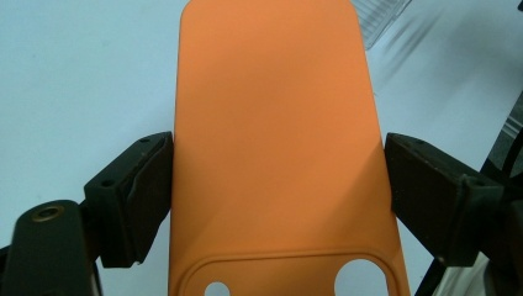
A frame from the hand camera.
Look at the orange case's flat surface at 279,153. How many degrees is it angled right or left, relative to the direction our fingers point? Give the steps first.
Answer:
Normal (right, down, forward): [0.00, -0.24, -0.97]
Fingers: [0.00, -0.30, 0.95]
Result: 0 degrees
